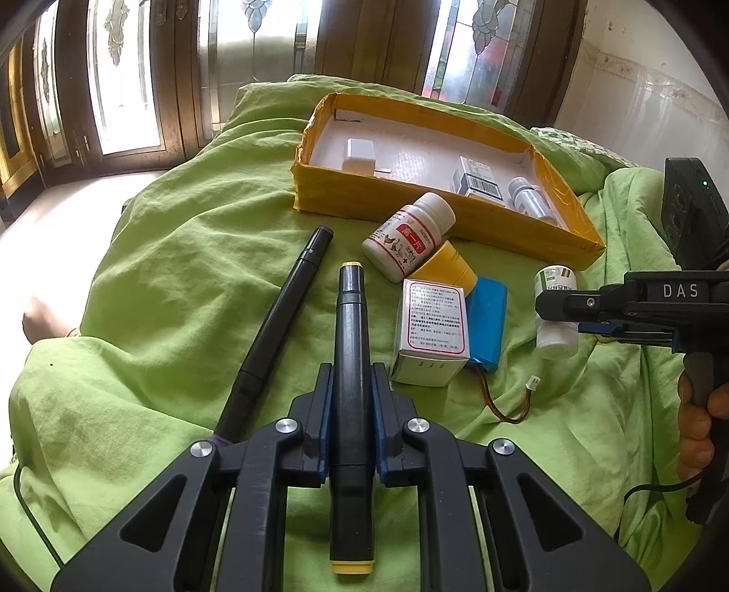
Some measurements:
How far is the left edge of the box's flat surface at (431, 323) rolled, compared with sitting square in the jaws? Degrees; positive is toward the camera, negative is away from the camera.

1

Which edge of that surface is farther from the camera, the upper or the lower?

upper

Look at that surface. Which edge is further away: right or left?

right

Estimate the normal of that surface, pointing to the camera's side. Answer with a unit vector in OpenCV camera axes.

[0.07, -0.62, -0.78]

